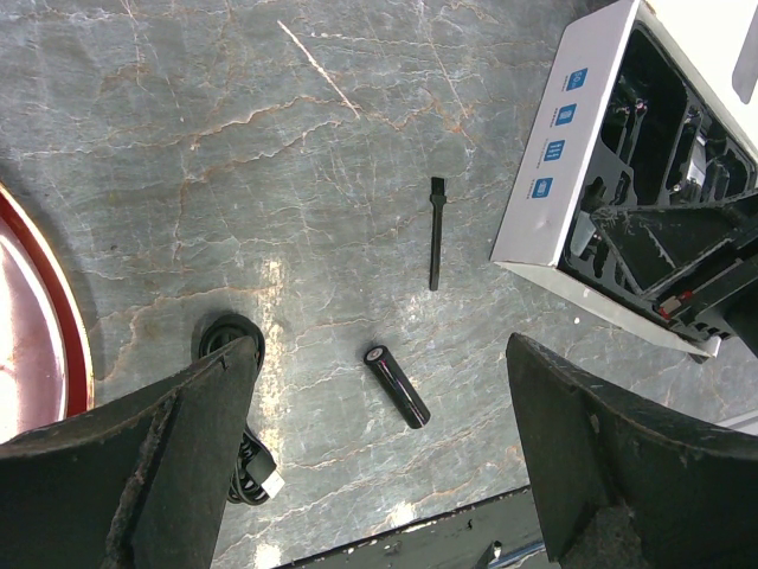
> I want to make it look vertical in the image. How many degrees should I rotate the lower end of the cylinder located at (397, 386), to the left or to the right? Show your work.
Ends: lower (423, 425); upper (372, 348)
Result: Turn it left by 34 degrees.
